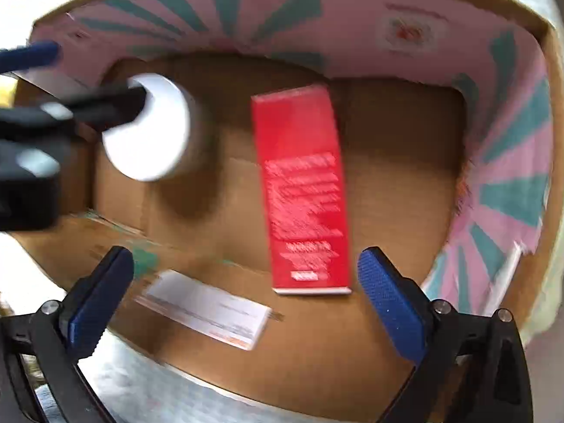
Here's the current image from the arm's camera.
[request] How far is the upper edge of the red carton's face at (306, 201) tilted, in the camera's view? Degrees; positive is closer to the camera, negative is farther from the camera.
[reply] 7
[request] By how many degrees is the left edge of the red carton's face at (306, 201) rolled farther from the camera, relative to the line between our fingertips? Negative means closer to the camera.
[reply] 20
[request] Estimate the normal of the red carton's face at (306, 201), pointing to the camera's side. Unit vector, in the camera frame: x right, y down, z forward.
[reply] x=-0.19, y=0.16, z=-0.97
